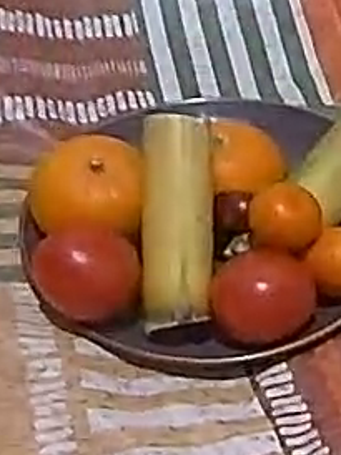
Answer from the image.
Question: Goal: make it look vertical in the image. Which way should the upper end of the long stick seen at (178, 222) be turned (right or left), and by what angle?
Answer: Turn it left by 1°

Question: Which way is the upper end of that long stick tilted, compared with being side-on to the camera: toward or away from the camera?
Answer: Away from the camera

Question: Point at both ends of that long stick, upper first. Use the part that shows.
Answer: (180, 113) and (176, 330)

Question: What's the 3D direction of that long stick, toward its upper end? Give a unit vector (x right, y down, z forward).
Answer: x=0.03, y=-0.98, z=0.22

